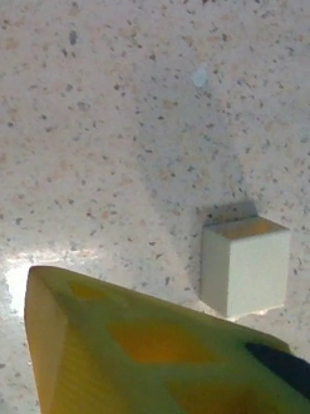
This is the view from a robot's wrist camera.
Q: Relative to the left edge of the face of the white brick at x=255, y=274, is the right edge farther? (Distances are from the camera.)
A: Yep
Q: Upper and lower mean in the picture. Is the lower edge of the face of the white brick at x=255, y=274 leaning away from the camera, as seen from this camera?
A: Yep
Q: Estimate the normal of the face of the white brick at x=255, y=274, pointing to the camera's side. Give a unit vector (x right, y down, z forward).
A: x=0.59, y=0.33, z=-0.73
